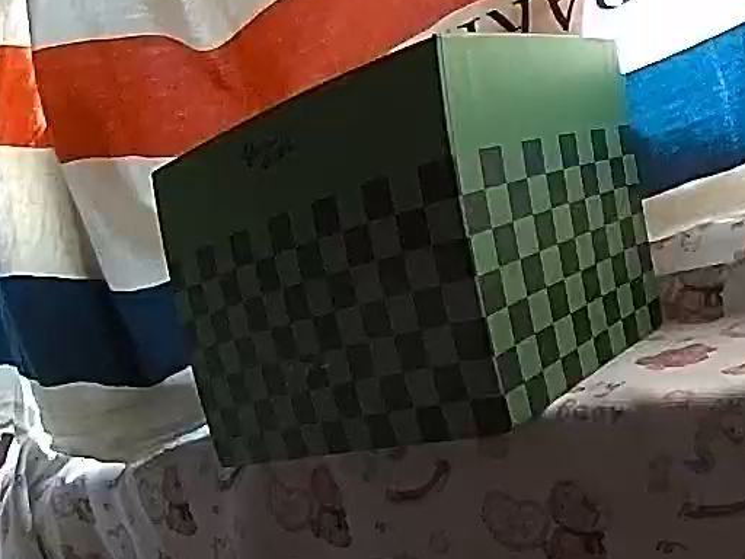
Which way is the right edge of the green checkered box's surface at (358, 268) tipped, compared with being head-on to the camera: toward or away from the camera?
toward
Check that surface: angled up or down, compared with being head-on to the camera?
down
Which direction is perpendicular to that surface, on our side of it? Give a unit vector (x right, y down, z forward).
[-0.65, 0.23, -0.73]
